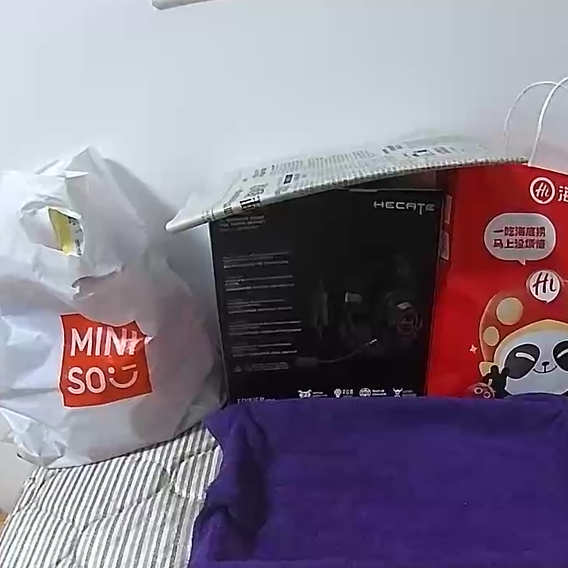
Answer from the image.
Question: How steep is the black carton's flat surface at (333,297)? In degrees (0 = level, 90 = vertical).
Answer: 89 degrees.

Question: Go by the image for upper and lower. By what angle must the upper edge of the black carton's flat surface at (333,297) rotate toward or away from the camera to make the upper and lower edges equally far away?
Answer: Turn it away from the camera by 17 degrees.

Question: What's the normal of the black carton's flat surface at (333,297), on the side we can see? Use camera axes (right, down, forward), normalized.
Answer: x=-0.02, y=0.27, z=-0.96

